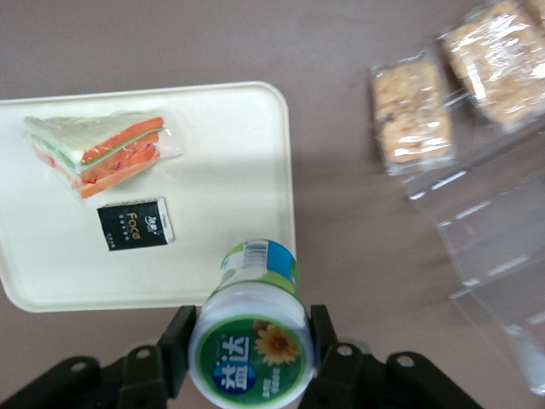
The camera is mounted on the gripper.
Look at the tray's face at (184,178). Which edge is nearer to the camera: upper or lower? Upper
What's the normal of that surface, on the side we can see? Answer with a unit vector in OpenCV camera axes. [-0.04, 0.28, -0.96]
